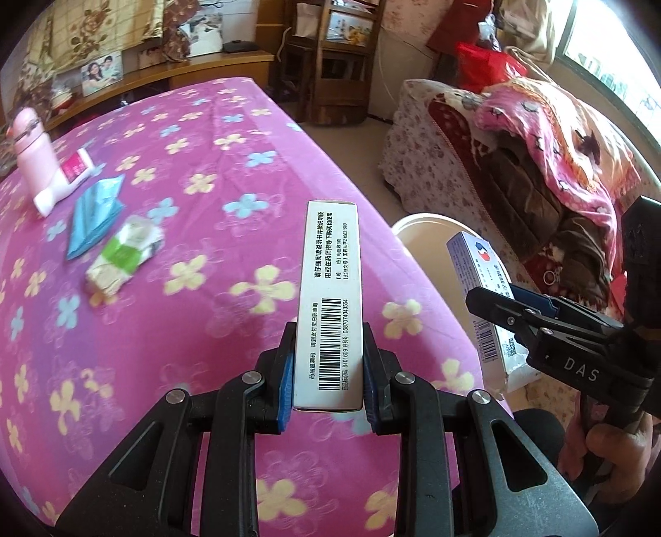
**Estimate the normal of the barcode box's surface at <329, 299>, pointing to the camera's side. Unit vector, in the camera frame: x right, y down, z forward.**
[0.07, -0.50, -0.87]

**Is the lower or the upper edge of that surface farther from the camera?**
the upper edge

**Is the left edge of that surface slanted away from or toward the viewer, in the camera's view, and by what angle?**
toward the viewer by 4°

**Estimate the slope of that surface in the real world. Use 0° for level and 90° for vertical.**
8°

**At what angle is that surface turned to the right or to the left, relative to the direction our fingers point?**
to the right by 3°

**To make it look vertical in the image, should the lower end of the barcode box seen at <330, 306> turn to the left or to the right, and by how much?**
turn it to the right by 1°

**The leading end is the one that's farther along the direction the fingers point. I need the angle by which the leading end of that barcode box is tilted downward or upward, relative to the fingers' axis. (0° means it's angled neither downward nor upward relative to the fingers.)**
upward by 45°

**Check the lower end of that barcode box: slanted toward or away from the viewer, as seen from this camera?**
toward the viewer

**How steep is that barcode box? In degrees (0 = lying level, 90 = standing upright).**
5°

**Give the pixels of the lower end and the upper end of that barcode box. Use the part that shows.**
<328, 412> and <332, 200>

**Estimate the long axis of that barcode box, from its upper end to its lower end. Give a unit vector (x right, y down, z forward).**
[-0.01, 0.87, -0.49]

